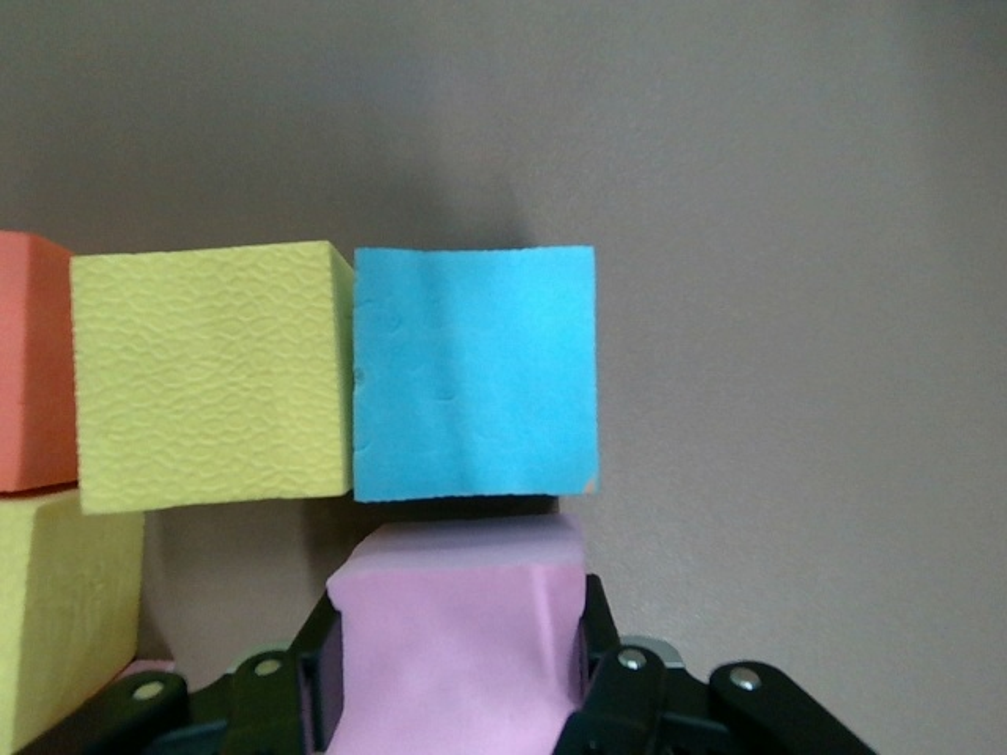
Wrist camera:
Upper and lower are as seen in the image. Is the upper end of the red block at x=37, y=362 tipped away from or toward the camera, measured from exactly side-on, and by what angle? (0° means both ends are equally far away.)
6 degrees away from the camera
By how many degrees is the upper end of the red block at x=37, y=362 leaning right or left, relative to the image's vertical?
1 degree left
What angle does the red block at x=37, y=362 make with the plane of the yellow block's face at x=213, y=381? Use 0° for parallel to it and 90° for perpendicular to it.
0 degrees
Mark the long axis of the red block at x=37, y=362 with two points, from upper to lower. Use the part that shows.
x=34, y=234 and x=39, y=489
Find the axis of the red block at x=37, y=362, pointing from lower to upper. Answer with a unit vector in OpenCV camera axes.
(-0.05, -1.00, 0.05)
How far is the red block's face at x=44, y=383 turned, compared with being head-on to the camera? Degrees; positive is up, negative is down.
3
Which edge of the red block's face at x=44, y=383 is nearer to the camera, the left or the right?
The left edge
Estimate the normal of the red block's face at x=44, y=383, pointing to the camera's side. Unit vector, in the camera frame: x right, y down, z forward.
(1.00, -0.04, -0.06)
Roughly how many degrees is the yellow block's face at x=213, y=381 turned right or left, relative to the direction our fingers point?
3 degrees right
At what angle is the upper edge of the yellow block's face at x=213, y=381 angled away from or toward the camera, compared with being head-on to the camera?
3 degrees away from the camera
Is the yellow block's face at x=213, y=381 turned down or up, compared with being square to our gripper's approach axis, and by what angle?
10 degrees up
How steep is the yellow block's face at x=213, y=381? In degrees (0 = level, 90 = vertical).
1 degree
